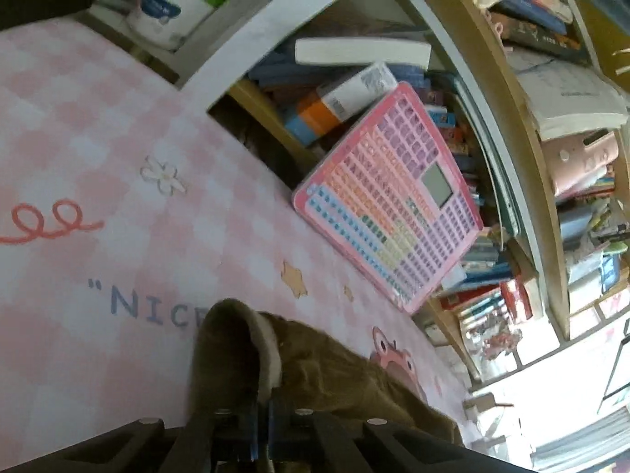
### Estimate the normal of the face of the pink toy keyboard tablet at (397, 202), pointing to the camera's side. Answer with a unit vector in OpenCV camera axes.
(0.45, 0.38, -0.81)

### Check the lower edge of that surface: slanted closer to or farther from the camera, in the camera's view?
farther

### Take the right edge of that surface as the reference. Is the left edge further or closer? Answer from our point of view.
closer

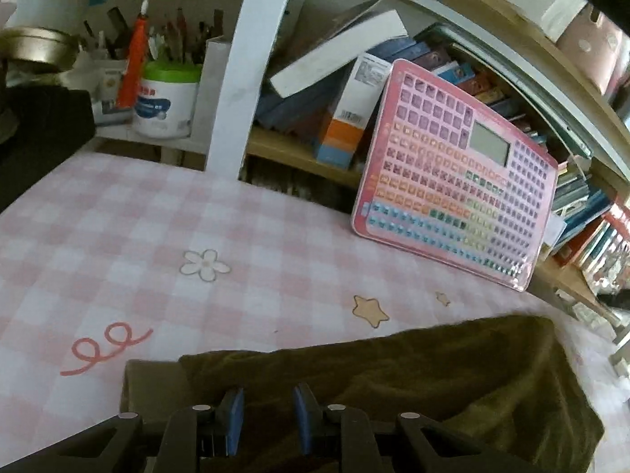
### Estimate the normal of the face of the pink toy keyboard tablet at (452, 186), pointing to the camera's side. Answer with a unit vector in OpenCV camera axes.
(0.23, 0.18, -0.96)

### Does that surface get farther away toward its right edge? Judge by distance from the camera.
yes

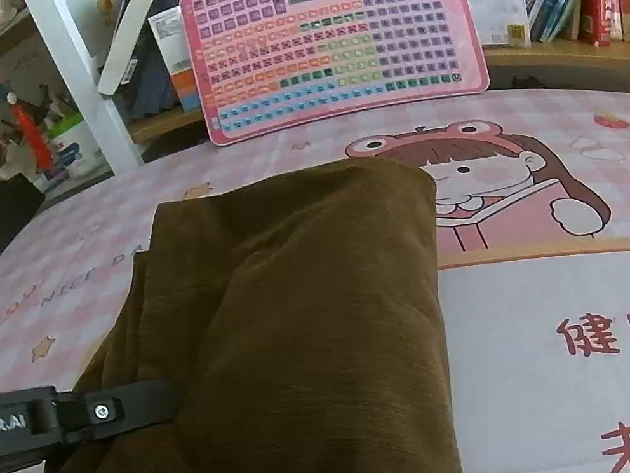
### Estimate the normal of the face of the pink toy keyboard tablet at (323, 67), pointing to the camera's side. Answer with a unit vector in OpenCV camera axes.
(-0.12, 0.12, -0.98)

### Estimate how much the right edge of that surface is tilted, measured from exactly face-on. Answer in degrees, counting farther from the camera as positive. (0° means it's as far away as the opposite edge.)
-6

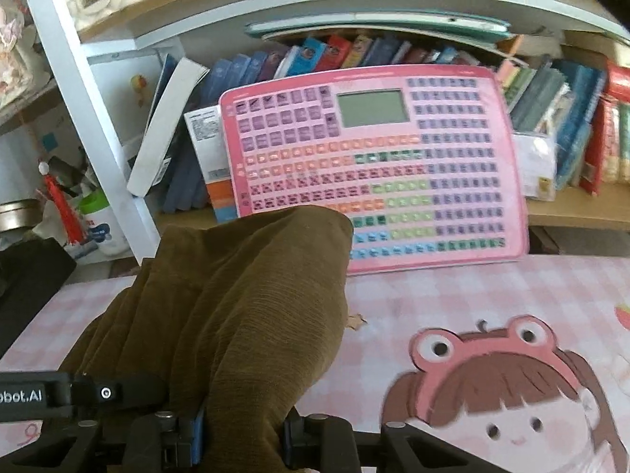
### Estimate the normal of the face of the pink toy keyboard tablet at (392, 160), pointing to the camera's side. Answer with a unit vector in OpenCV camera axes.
(-0.06, 0.05, -1.00)

